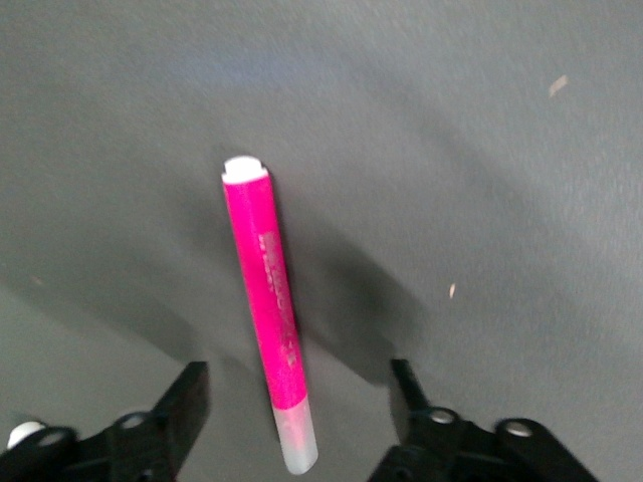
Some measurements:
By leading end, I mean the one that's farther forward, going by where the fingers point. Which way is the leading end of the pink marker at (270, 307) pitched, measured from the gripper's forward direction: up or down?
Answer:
down
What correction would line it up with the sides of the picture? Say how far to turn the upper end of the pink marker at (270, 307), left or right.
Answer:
turn it right by 12°
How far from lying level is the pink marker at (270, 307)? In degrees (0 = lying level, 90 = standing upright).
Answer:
1°
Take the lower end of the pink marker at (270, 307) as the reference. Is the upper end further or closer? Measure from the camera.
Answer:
closer
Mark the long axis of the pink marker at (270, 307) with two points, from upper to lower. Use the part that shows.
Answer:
(239, 156) and (304, 472)
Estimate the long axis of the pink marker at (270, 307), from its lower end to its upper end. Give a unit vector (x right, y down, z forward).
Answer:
(-0.14, -0.93, -0.33)
